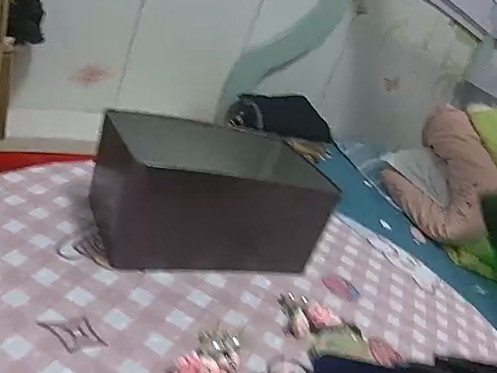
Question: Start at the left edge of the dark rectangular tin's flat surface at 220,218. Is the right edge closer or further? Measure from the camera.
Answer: Further.

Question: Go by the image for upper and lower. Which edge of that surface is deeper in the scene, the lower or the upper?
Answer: Lower.

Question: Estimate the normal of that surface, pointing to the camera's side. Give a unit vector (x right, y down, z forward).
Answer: [0.42, 0.48, -0.77]

